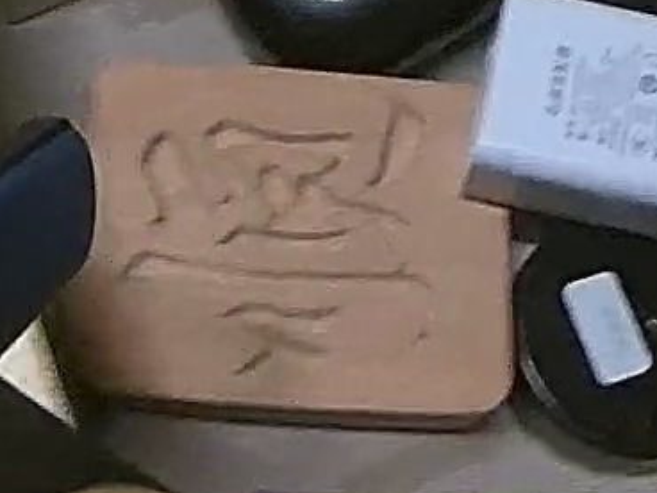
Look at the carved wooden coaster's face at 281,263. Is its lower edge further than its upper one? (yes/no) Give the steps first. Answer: Normal (right, down, forward): (0.14, -0.30, -0.94)
Result: no
